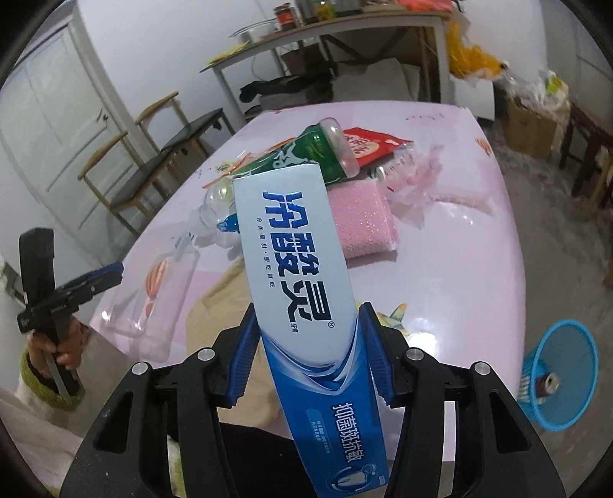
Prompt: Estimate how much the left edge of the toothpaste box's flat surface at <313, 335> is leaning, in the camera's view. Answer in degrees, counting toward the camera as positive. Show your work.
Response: Normal (right, down, forward): [0.02, -0.32, -0.95]
Result: 3

